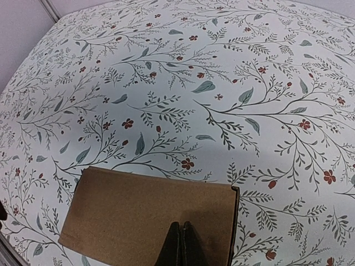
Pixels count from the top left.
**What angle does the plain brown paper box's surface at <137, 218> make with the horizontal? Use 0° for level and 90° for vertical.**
8 degrees

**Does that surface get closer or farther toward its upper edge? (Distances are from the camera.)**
Farther

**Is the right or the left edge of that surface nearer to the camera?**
Right

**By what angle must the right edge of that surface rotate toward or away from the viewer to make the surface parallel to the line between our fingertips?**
Turn it away from the viewer by 7 degrees

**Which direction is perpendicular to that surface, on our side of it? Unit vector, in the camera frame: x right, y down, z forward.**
x=-0.14, y=-0.55, z=-0.83

